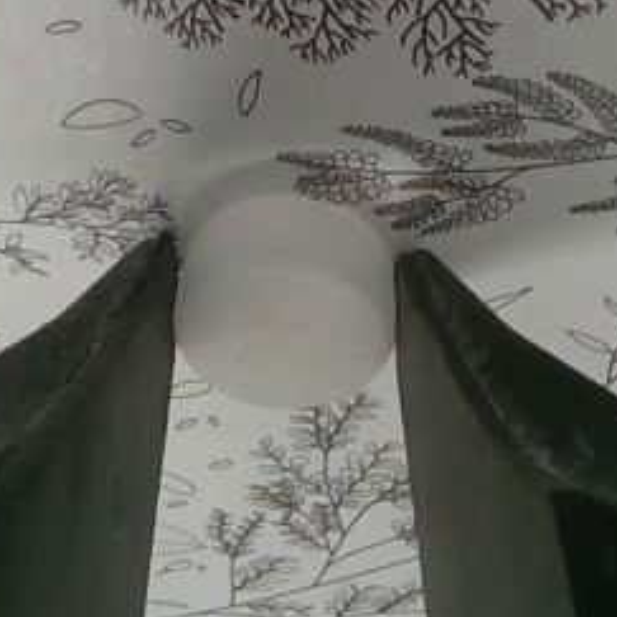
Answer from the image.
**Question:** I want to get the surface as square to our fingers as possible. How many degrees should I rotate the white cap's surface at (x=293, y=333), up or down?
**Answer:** Turn it down by 20°.

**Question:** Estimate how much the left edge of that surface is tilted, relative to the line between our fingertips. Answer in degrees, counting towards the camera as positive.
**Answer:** 4

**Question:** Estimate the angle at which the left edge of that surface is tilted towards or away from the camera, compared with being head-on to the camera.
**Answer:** Towards by 5°.

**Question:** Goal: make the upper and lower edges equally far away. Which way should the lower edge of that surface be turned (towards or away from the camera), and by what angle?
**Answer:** Turn it towards the camera by 41°.

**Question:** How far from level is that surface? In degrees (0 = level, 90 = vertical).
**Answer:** 10°.

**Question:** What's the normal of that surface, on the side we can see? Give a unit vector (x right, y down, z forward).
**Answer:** x=0.07, y=0.64, z=-0.77

